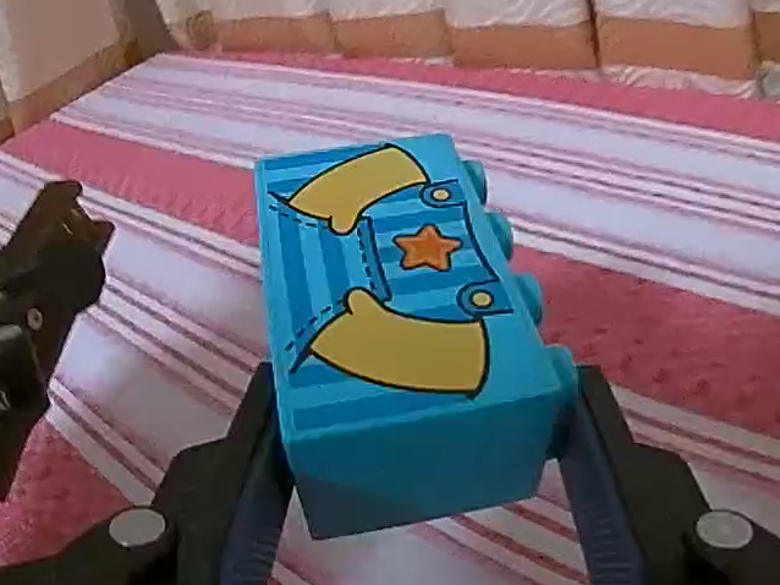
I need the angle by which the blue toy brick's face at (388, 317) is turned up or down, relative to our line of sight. Up by 40 degrees
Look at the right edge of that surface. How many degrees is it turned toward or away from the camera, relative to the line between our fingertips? Toward by 1 degree
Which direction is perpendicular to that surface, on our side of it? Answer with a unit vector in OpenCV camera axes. (-0.05, -0.66, -0.75)
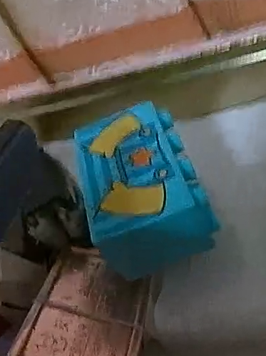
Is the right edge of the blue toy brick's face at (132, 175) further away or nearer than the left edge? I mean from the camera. Nearer
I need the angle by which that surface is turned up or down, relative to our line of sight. Up by 41 degrees
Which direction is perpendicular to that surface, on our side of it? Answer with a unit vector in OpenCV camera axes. (-0.36, -0.61, -0.71)
